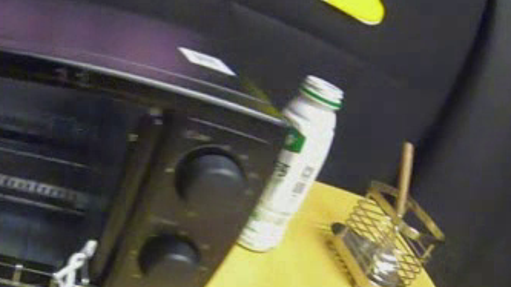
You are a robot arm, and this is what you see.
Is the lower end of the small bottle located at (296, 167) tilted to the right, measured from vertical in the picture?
No.
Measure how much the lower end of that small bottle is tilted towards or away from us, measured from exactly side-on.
11 deg away from us.
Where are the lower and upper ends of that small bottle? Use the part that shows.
(255, 251) and (328, 81)
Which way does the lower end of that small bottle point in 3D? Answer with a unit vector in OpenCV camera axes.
(-0.35, 0.92, 0.17)
